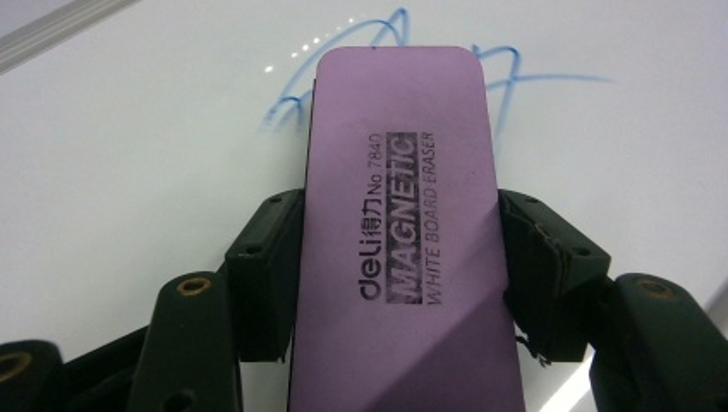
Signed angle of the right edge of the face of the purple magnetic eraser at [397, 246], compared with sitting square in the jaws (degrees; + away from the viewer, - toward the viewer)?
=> -1
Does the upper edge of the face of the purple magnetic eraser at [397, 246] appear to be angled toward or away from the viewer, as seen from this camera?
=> away
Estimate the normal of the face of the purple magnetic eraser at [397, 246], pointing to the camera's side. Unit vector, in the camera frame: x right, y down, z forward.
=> x=-0.01, y=-0.36, z=-0.93
